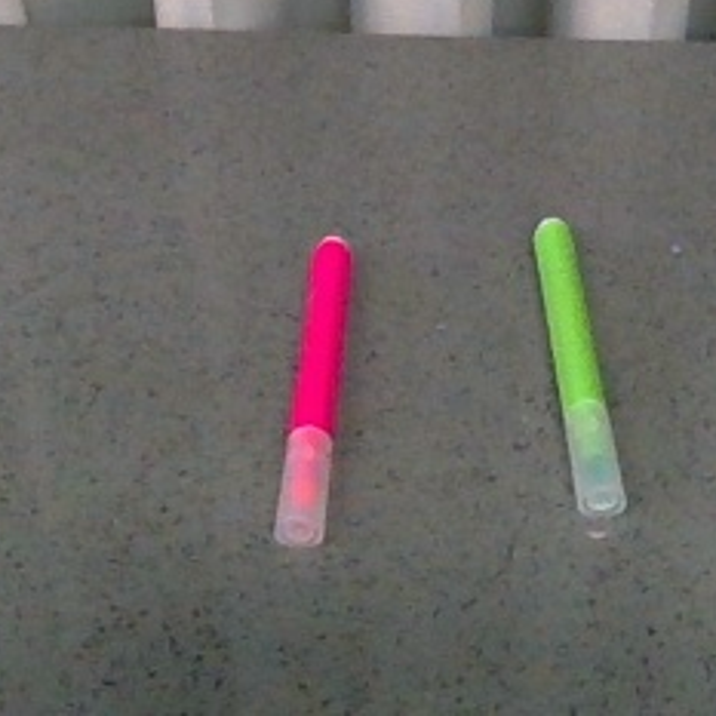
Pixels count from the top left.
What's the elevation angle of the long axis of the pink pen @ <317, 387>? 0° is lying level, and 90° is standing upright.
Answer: 2°
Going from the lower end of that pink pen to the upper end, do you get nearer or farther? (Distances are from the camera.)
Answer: Farther
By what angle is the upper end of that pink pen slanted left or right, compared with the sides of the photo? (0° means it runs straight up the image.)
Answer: Right by 7°
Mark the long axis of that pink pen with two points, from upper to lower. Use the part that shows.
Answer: <334, 237> and <298, 547>
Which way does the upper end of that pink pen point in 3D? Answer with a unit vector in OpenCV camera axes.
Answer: [0.06, -0.72, 0.69]
